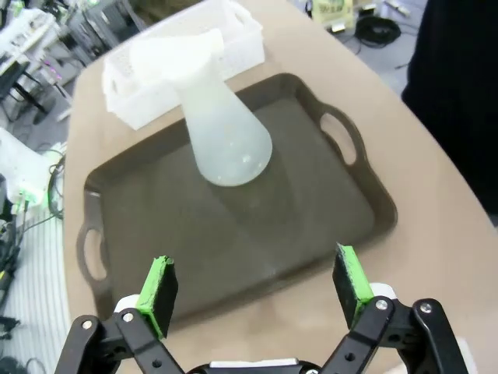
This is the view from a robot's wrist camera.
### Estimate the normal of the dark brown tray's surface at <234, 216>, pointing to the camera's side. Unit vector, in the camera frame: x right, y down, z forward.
x=-0.26, y=-0.43, z=-0.86

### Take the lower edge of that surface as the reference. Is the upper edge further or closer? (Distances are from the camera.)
Further

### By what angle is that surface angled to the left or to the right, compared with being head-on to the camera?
19 deg left

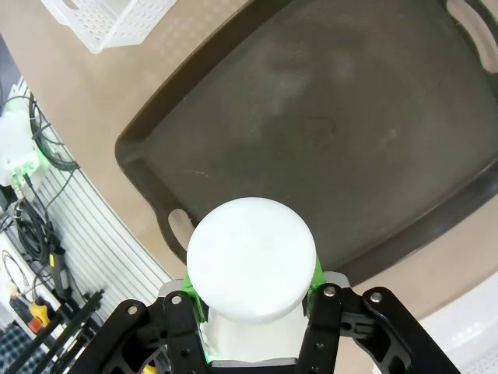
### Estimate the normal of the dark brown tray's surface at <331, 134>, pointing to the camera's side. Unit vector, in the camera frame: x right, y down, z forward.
x=-0.23, y=0.36, z=-0.90

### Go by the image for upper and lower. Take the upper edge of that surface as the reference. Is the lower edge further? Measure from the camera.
Yes

